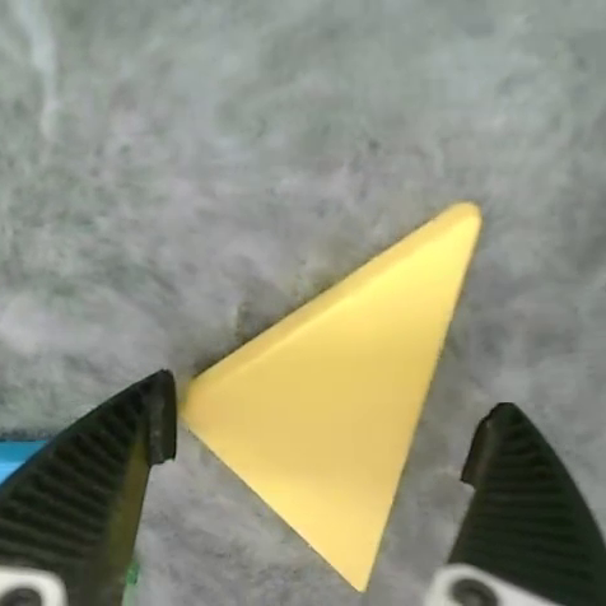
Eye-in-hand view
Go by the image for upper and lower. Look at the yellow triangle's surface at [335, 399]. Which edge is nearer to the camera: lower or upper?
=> The upper edge.
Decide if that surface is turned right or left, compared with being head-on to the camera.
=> Right.
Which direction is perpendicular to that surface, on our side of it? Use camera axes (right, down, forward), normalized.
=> x=0.11, y=0.46, z=-0.88
